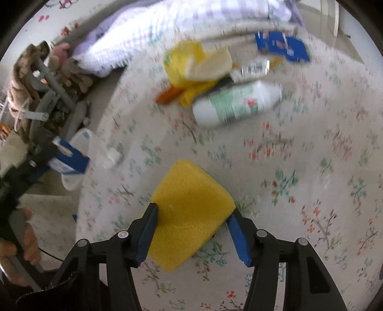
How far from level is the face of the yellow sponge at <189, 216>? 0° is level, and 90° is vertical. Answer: 11°
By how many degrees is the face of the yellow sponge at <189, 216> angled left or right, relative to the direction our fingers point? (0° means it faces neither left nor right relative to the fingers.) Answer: Left by 17°
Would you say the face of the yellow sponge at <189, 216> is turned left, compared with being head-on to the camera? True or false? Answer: True
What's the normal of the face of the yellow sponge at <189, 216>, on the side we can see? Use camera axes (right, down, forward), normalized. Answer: (-0.28, -0.20, -0.94)
